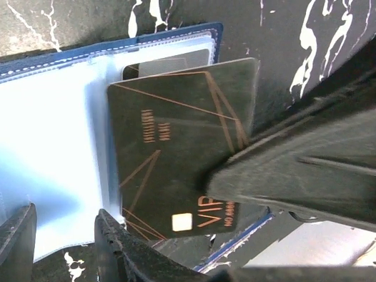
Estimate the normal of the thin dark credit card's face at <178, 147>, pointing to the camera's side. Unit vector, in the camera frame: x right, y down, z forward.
[0.23, 0.49, -0.84]
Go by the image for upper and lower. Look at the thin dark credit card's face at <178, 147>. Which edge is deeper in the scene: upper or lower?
lower
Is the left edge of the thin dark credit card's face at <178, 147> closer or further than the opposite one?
closer
